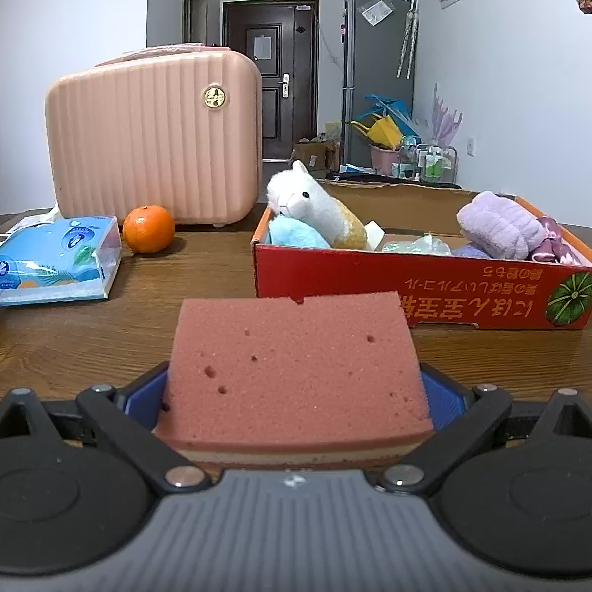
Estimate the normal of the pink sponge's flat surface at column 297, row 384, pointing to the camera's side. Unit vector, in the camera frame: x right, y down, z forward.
x=0.02, y=-0.69, z=-0.72
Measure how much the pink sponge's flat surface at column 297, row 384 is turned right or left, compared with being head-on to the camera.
2 degrees right
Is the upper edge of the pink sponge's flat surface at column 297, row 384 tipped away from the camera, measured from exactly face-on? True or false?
true
